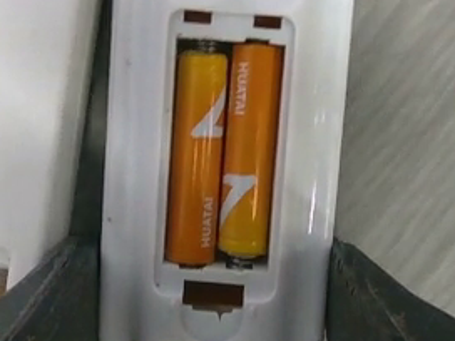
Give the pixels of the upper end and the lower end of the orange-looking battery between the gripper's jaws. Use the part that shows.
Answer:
column 202, row 42 and column 192, row 265
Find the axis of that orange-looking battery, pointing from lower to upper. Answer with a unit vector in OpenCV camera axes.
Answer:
x=0.05, y=-0.99, z=-0.10
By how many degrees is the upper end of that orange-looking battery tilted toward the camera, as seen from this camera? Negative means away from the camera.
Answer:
5
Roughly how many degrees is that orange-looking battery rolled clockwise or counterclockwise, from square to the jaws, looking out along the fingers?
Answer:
4° clockwise
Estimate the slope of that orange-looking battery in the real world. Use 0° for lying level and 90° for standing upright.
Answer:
0°
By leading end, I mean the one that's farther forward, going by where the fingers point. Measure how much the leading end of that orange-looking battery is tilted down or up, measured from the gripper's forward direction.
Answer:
46° up
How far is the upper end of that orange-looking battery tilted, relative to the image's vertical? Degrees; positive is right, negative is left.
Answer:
3
